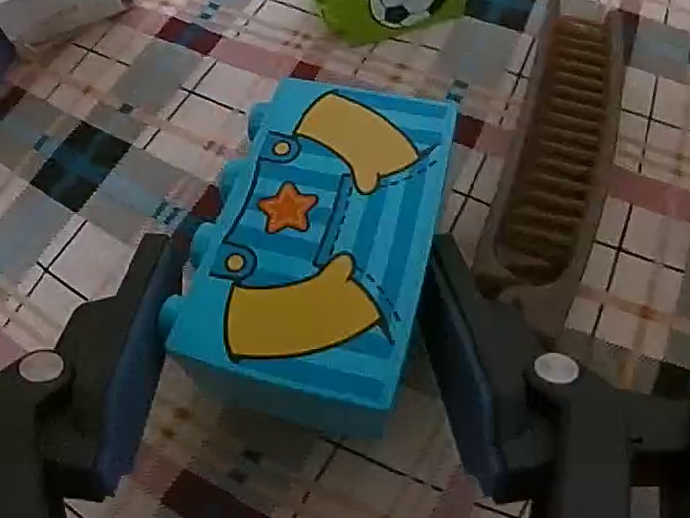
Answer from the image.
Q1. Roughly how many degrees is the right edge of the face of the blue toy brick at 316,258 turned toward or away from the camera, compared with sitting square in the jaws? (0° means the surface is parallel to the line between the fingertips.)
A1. 5° toward the camera.

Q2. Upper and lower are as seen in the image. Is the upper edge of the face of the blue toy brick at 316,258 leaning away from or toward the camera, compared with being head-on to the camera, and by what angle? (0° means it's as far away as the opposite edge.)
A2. 27° away from the camera.

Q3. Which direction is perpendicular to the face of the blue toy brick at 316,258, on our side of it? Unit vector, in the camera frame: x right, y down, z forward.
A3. [-0.02, -0.45, -0.89]

